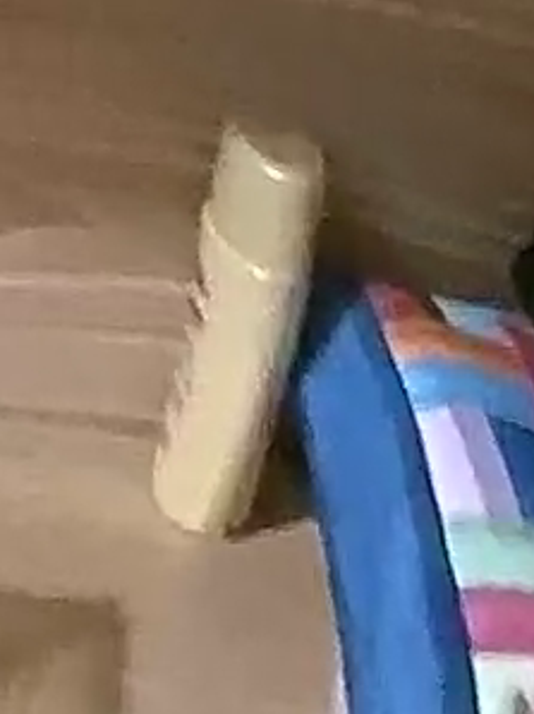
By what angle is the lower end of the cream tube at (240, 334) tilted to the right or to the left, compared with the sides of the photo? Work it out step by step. Ends: lower (196, 536); upper (273, 129)
Result: to the left by 11°
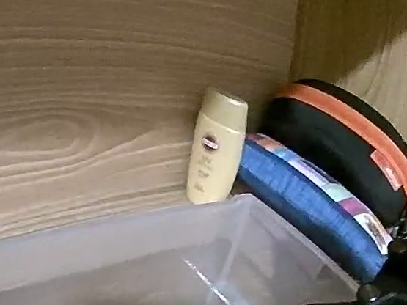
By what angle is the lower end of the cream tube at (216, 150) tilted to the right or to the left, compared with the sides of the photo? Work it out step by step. Ends: lower (203, 207); upper (226, 93)
Result: to the left by 11°
